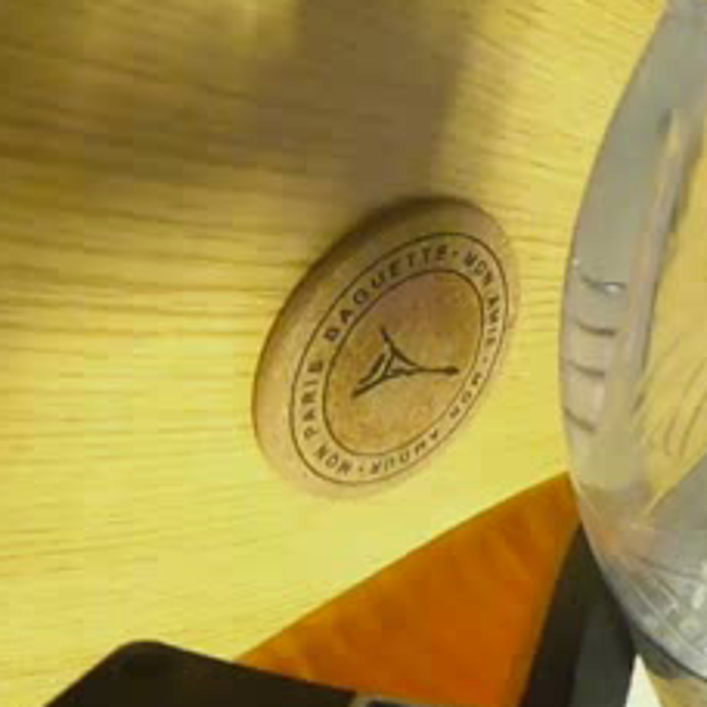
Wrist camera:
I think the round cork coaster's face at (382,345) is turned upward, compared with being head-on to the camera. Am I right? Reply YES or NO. NO
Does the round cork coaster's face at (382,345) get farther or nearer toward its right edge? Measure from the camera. Farther
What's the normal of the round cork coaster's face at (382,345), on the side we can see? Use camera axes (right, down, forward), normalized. (0.69, 0.40, -0.60)
